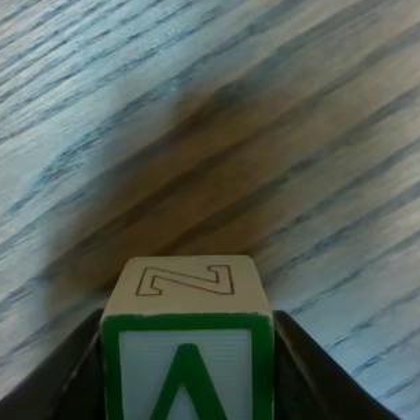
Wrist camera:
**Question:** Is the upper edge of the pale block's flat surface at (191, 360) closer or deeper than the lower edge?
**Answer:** closer

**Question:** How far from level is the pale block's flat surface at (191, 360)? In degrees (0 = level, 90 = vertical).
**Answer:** 4 deg

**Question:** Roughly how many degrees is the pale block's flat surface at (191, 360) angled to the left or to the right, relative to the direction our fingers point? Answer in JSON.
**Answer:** {"direction": "left", "degrees": 1}

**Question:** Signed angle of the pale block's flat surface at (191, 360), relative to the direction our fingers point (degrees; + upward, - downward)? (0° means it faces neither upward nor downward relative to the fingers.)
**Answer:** 21

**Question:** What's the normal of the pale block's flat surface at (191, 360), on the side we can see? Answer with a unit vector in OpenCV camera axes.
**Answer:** (0.02, 0.15, -0.99)

